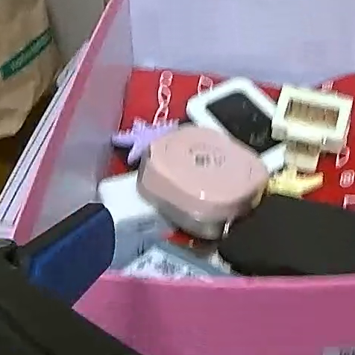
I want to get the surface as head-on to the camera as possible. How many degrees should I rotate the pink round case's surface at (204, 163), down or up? turn it 53 degrees down
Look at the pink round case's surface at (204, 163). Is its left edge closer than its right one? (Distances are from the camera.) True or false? true
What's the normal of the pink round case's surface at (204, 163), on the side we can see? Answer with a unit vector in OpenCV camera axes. (0.18, -0.76, -0.62)
